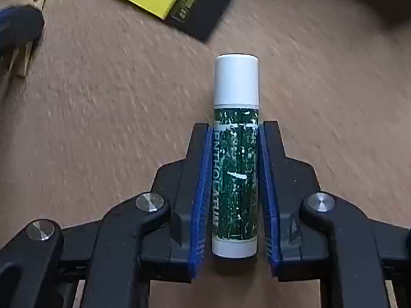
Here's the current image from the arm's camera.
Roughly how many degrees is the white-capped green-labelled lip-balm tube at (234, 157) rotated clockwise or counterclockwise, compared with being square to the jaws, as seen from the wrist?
CW by 1 degree.
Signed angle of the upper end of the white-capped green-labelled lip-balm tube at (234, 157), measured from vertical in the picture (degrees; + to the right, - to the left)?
1
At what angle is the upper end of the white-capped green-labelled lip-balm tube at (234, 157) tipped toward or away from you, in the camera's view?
0 degrees.
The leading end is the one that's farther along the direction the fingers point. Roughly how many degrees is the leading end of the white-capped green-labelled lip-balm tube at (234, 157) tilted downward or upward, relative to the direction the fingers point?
Up by 57 degrees.
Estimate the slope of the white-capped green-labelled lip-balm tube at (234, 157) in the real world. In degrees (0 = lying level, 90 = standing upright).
2 degrees.
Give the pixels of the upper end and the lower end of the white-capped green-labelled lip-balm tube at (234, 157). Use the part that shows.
(236, 54) and (233, 259)
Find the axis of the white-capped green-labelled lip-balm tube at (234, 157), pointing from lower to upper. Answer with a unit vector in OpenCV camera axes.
(0.03, -1.00, 0.00)
